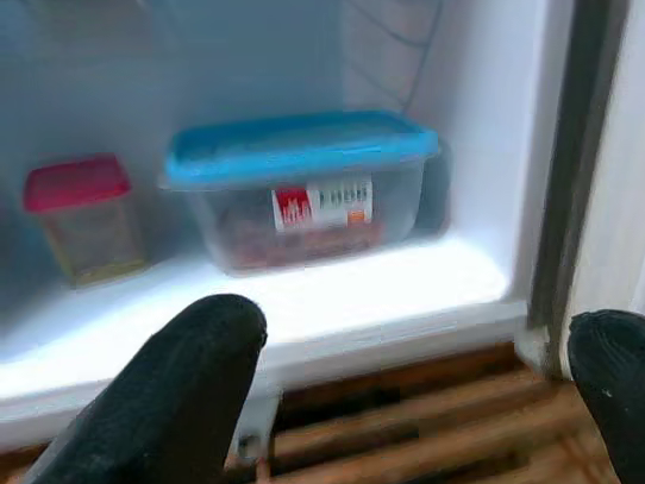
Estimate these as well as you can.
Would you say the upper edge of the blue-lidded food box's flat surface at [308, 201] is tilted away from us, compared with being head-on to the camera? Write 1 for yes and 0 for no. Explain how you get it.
Normal (right, down, forward): (0.21, 0.51, -0.83)
Result: 0
